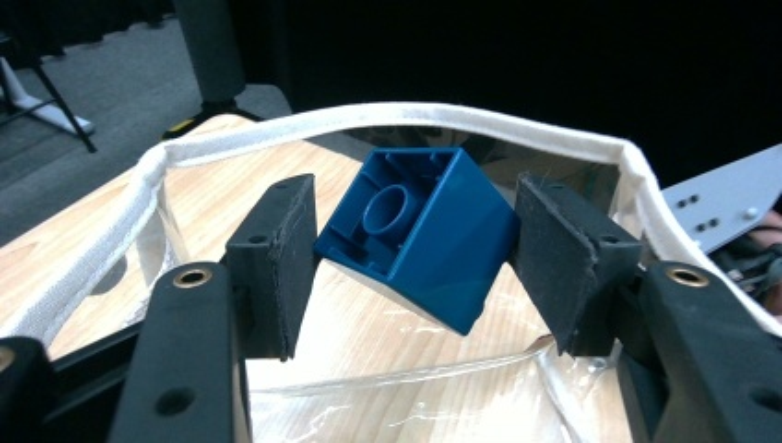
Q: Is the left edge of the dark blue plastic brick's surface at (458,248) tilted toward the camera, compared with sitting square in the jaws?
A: yes
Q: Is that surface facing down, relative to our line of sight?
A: yes
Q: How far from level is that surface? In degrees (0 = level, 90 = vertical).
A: 54 degrees
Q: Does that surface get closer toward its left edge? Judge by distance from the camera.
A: yes
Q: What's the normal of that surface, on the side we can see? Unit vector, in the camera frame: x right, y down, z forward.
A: [0.50, 0.09, -0.86]
